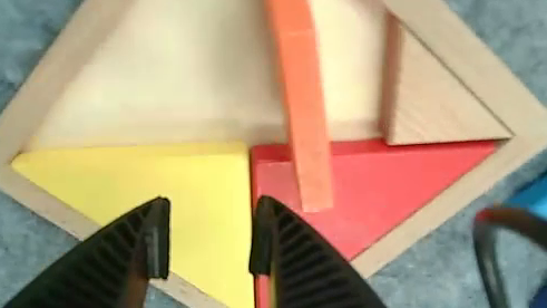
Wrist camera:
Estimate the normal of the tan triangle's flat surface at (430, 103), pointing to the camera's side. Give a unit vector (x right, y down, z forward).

x=0.12, y=0.48, z=-0.87

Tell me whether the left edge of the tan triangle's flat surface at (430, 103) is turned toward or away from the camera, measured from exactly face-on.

Toward

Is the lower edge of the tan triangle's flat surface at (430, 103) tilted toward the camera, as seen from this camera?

No

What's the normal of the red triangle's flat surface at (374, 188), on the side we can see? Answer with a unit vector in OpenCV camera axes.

x=0.13, y=0.53, z=-0.84

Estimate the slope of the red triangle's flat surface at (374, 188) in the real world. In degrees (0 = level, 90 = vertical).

2°

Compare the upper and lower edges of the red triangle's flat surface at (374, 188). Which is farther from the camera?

Lower

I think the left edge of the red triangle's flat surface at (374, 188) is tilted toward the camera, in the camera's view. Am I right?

Yes

